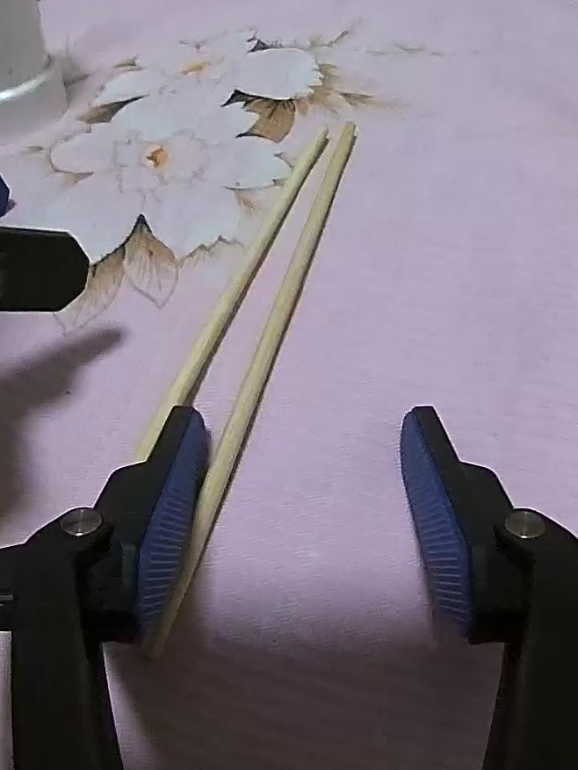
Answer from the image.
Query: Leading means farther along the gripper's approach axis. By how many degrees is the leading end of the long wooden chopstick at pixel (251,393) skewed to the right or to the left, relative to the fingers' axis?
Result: 18 degrees to the right
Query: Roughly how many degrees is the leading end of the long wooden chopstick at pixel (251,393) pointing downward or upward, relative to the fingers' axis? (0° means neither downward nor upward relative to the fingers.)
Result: 33 degrees upward
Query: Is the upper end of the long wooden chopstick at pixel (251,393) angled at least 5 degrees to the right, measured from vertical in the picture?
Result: yes
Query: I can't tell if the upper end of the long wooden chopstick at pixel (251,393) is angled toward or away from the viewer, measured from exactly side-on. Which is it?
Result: away from the viewer
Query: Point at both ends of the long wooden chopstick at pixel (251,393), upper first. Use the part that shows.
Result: (352,123) and (152,658)
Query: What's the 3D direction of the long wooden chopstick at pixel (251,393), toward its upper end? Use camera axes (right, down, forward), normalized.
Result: (0.27, -0.82, 0.50)
